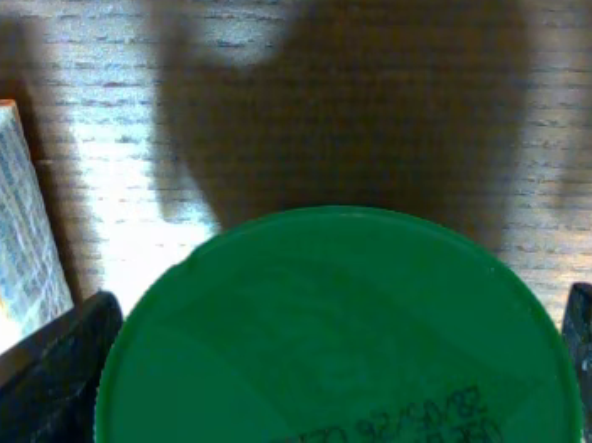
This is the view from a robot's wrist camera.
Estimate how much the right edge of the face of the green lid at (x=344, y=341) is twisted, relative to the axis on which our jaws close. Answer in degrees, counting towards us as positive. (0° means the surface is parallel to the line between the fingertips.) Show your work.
Normal (right, down, forward): x=-0.03, y=-0.31, z=-0.95
Line between the fingertips: x=1.00, y=0.01, z=-0.07
Result: -2
